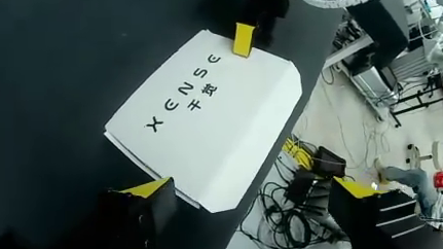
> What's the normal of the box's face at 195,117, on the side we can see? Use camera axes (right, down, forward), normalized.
x=-0.09, y=-0.50, z=-0.86
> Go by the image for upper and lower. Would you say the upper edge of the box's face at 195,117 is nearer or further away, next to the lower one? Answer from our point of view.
Further away.
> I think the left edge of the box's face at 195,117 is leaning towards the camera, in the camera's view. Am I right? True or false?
False.
